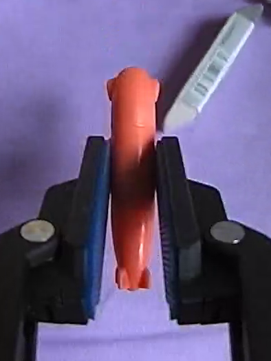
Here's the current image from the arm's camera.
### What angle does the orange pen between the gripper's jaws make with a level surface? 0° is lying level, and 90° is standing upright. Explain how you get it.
Ends: upper (131, 67); lower (135, 291)
Axis, lower to upper (right, down, forward): [-0.02, -1.00, -0.02]
Up: [-0.04, -0.07, -1.00]
Result: 5°

